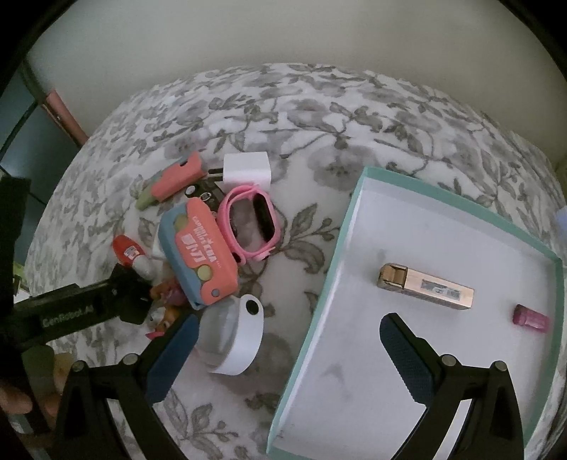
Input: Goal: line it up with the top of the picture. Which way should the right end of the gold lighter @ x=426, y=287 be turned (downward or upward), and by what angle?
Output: turn it 18 degrees up
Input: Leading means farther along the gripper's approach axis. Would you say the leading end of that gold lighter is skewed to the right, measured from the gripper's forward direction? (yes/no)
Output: no
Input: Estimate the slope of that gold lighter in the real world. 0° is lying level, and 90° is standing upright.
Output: 2 degrees
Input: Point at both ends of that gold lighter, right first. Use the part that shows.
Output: x=472, y=302 and x=379, y=272
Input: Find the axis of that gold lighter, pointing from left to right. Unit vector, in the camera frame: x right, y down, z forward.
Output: x=0.91, y=0.26, z=-0.33
